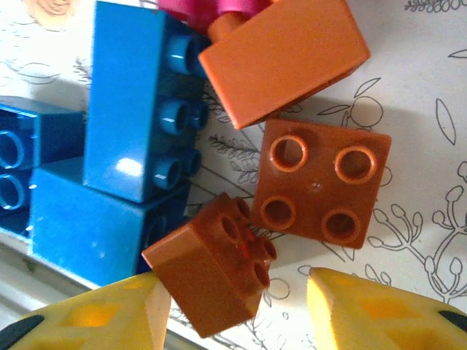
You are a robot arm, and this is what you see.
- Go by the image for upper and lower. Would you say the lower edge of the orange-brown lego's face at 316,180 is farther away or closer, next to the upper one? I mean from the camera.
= Farther away.
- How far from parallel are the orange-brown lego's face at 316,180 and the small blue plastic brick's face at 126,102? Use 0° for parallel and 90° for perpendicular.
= 2°.
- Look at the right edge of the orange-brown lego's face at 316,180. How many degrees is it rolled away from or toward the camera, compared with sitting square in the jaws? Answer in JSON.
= {"direction": "toward", "degrees": 15}
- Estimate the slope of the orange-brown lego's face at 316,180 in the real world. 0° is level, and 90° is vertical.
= 1°.
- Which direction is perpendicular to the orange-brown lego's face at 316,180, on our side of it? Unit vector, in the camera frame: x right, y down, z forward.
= (-0.26, 0.23, -0.94)
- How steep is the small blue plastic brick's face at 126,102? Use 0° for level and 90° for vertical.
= 3°.
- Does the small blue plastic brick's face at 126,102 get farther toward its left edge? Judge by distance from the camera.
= Yes.
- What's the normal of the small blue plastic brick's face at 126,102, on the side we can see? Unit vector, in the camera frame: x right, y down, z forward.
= (-0.24, 0.26, -0.94)
